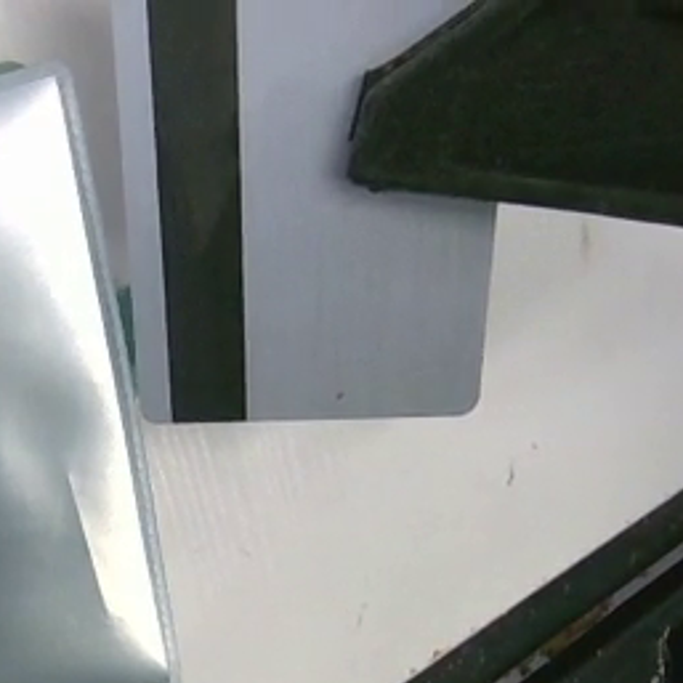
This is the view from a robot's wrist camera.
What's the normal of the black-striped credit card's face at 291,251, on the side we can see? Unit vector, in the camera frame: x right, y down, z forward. [0.00, 0.28, -0.96]
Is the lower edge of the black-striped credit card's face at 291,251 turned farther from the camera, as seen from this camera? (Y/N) Y
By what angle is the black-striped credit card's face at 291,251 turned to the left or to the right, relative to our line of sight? 2 degrees left
